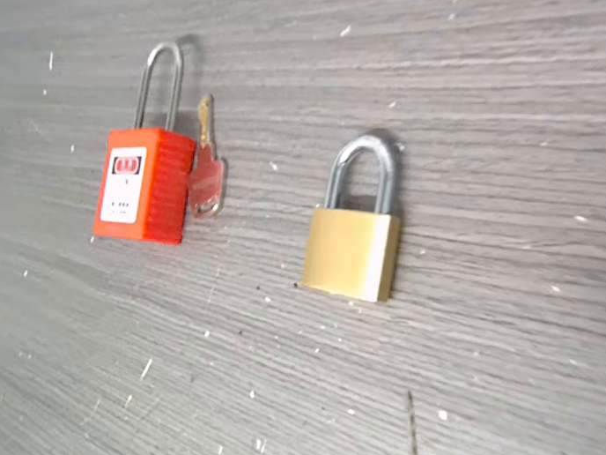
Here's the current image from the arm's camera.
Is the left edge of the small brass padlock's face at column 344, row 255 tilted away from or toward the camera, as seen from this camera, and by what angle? 41 degrees away from the camera.
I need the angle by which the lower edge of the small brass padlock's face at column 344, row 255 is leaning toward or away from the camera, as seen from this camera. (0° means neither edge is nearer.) 9 degrees toward the camera.
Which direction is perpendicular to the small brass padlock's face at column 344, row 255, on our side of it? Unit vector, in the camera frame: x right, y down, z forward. x=-0.70, y=-0.15, z=-0.70
